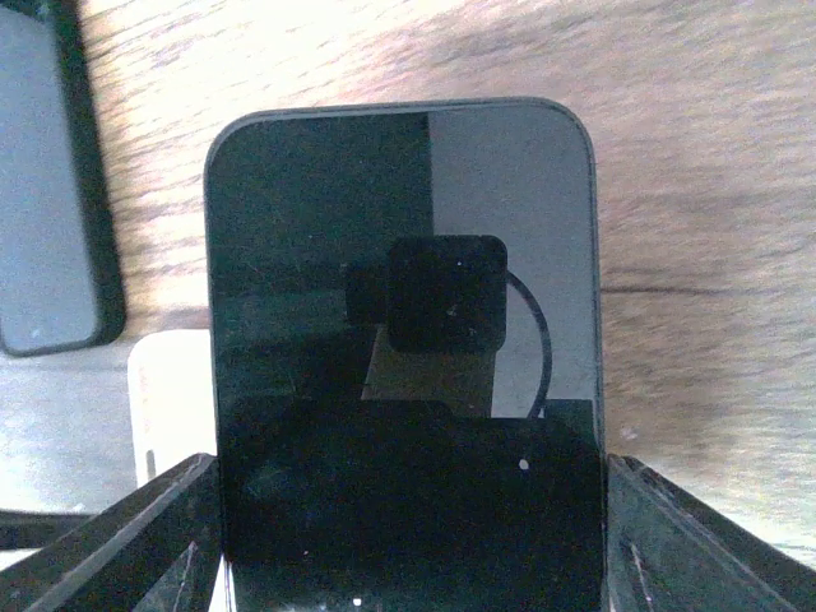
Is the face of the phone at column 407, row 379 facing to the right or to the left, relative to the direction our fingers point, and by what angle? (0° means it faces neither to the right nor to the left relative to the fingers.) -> 2 deg left
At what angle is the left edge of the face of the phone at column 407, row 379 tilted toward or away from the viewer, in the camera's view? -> 3 deg away
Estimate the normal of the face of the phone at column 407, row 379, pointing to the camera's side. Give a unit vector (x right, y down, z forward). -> (-0.05, 0.07, -1.00)
